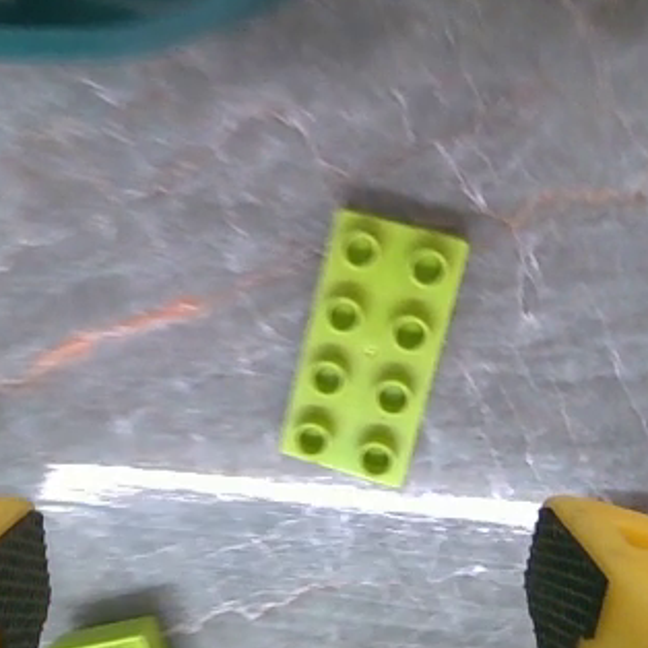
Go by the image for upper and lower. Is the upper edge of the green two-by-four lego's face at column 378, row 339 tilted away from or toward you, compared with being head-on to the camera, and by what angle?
toward me by 14 deg
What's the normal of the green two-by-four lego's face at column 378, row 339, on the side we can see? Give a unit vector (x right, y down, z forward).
[-0.18, 0.22, -0.96]
